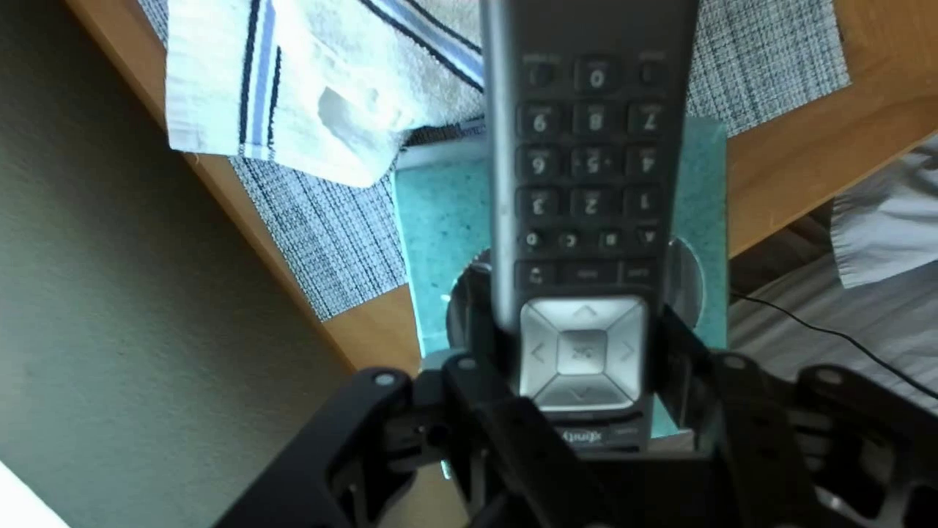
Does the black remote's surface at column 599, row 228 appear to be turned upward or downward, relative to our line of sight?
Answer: Downward.
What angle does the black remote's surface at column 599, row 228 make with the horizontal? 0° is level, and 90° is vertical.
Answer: 6°.
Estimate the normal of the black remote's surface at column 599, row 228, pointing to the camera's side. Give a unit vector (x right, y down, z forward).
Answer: [0.05, 0.35, -0.93]
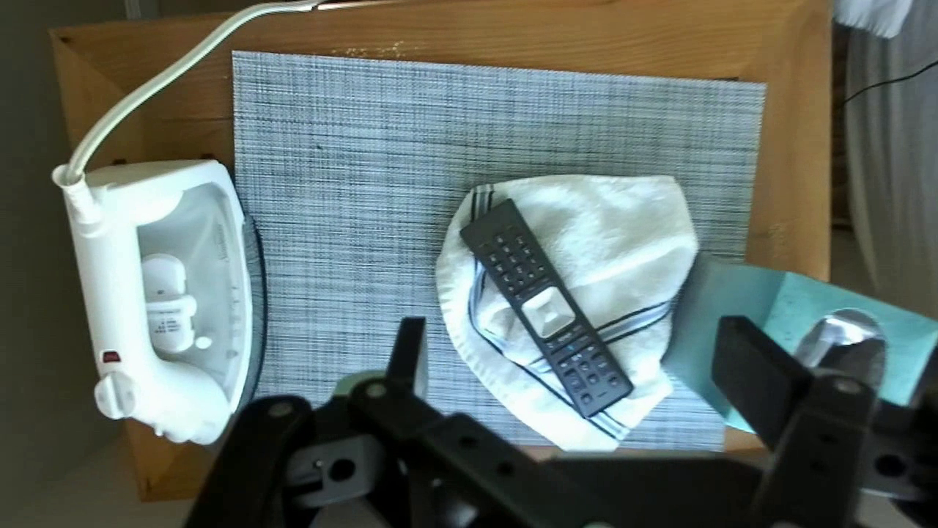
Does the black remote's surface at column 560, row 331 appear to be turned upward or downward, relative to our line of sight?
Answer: Downward.
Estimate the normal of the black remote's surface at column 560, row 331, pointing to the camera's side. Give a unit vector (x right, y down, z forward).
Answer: [-0.04, 0.08, -1.00]
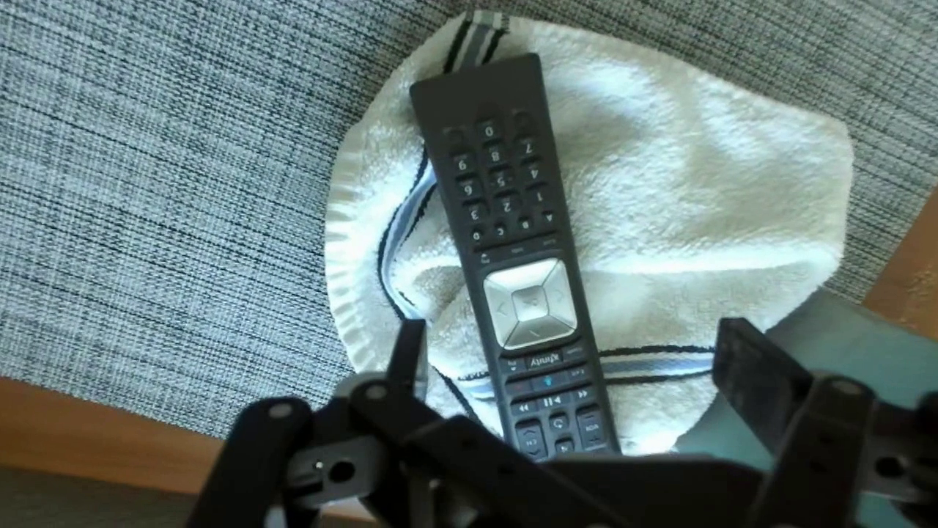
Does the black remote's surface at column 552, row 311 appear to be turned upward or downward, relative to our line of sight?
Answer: Downward.
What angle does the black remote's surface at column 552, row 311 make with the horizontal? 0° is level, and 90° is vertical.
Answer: 6°.
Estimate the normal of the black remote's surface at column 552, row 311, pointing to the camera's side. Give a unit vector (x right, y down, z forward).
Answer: [0.01, 0.20, -0.98]
